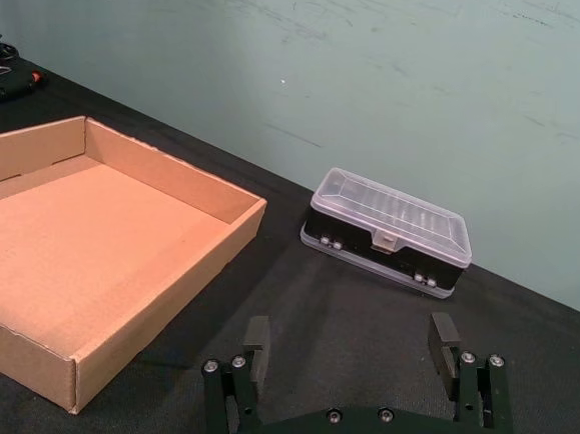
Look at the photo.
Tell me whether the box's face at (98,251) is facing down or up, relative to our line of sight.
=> up
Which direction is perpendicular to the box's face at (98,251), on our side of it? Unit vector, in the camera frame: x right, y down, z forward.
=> x=0.27, y=-0.81, z=-0.51
